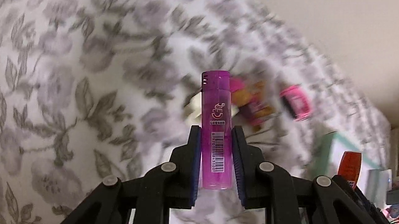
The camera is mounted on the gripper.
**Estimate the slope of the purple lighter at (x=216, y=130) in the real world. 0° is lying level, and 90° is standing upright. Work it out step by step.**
Ends: lower (x=217, y=189); upper (x=215, y=70)
Axis, upper to lower (right, down, forward): (0.00, 1.00, -0.10)
Up: (0.27, -0.28, -0.92)
Result: 11 deg

